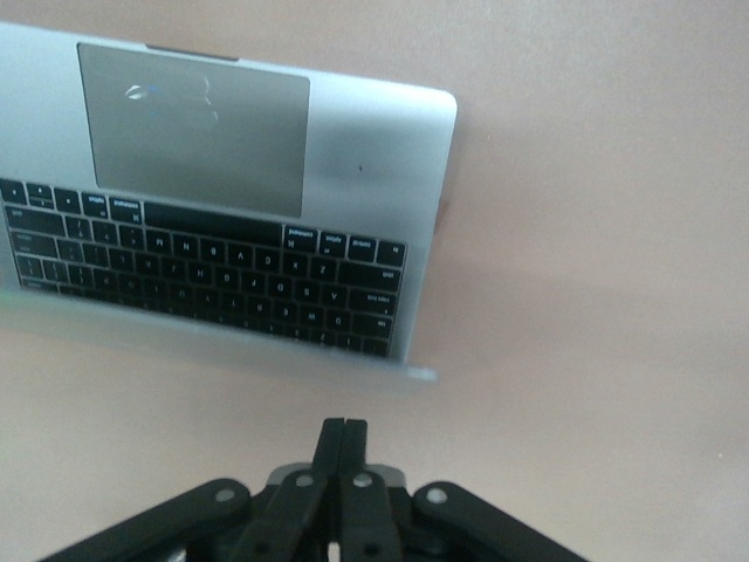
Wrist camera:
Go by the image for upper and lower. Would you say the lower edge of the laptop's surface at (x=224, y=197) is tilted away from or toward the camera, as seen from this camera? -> away from the camera
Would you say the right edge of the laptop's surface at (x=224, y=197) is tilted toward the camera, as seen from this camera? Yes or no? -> yes
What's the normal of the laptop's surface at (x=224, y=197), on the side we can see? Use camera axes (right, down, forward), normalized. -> (-0.09, 0.42, -0.90)
